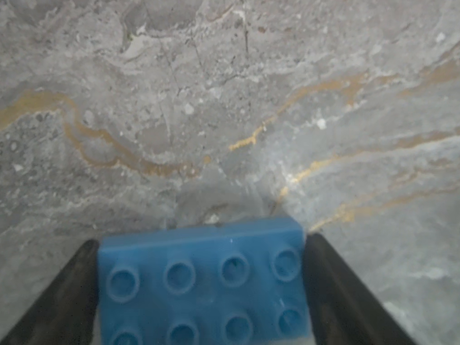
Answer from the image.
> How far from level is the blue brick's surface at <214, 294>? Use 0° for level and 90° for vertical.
6°.
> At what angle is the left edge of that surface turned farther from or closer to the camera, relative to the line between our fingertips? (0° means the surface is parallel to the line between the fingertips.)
Closer to the camera by 5°.
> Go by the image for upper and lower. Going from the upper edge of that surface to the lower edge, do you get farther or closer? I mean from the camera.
Farther.
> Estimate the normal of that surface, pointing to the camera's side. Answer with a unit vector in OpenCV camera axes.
[0.18, 0.13, -0.98]
